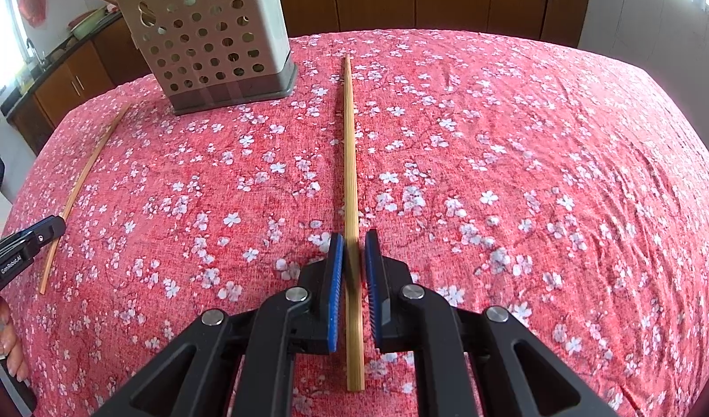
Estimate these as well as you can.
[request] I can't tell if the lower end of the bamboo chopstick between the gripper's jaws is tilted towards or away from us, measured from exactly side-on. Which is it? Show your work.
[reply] Ends: lower x=356, y=391; upper x=347, y=55
Axis, upper to lower (right, down, forward): [0.03, 0.85, -0.53]
Result: Towards us.
